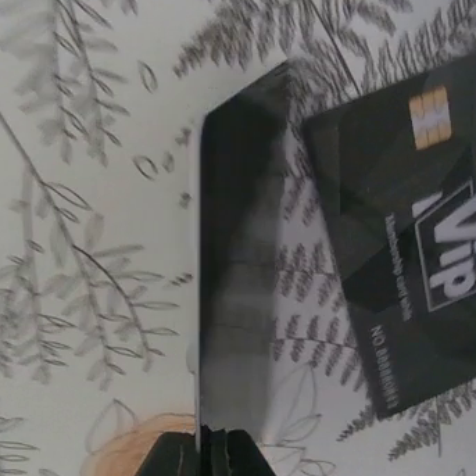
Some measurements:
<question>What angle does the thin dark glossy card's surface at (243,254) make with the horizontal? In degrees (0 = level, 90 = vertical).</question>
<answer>0°</answer>
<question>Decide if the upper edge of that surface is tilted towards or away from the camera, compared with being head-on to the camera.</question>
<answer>towards the camera</answer>
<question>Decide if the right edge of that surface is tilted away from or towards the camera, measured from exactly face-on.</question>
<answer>away from the camera</answer>
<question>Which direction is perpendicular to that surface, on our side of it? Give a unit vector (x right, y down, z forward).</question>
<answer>x=0.27, y=0.39, z=-0.88</answer>
